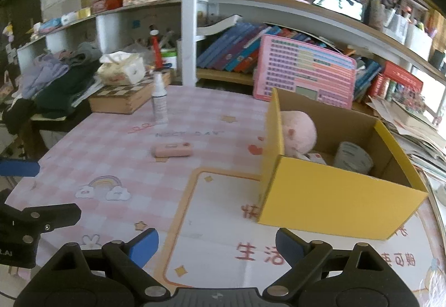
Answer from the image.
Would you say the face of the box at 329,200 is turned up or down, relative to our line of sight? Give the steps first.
Normal (right, down, forward): x=-0.18, y=0.59, z=-0.79
Result: down
